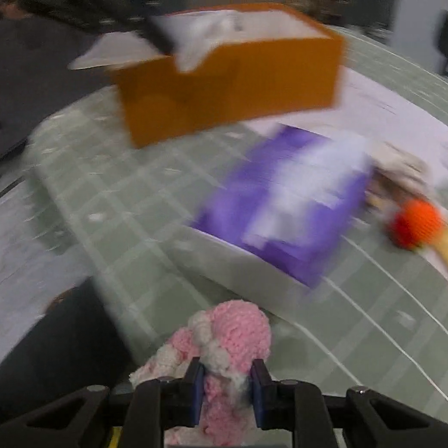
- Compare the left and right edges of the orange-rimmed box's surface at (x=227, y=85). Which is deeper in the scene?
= The right edge
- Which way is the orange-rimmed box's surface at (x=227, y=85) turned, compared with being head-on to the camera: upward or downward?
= Downward
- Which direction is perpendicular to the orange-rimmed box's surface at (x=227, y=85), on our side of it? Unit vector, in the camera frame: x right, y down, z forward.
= x=0.31, y=0.73, z=-0.61
